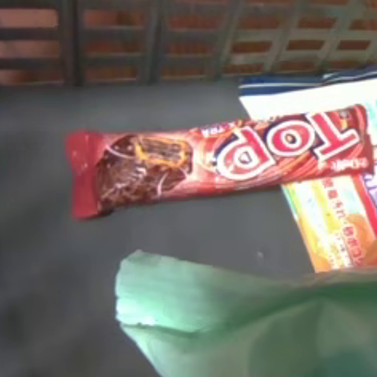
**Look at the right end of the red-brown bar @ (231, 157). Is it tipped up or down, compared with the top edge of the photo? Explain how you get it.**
Ends: right (370, 137); left (62, 182)
Result: Up.

